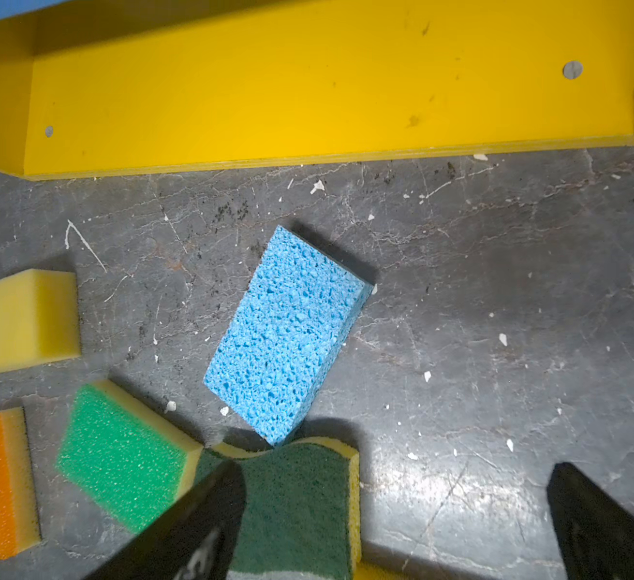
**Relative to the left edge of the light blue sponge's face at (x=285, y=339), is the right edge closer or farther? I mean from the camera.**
closer

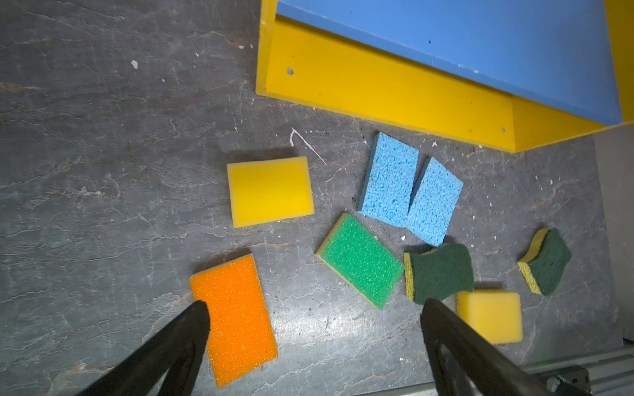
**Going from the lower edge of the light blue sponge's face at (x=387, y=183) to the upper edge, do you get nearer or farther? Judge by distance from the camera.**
farther

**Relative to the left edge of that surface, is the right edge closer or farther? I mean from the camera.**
farther

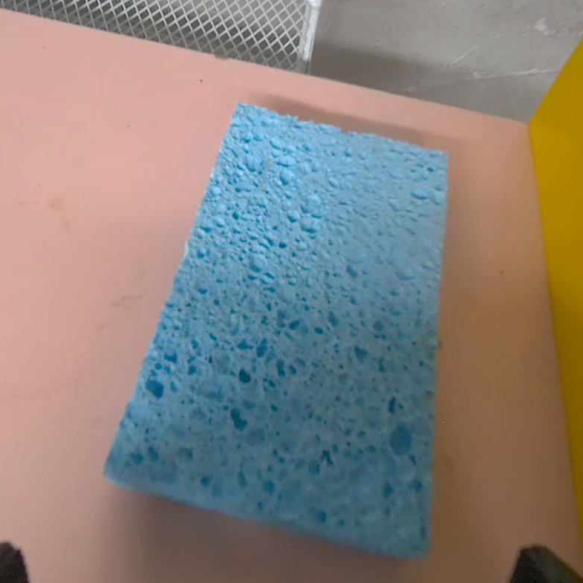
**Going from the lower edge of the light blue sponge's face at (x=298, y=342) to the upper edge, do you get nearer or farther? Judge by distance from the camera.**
farther

